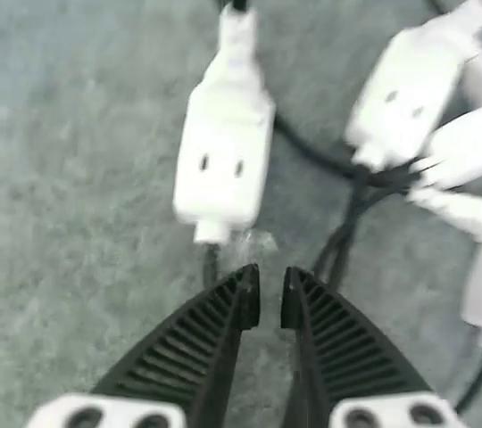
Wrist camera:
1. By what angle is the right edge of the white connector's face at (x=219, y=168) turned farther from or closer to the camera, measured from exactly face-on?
4 degrees closer to the camera.
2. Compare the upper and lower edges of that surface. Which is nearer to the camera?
The lower edge.
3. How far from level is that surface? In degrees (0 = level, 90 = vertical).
3 degrees.
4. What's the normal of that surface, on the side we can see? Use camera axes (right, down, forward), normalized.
[-0.01, -0.13, -0.99]
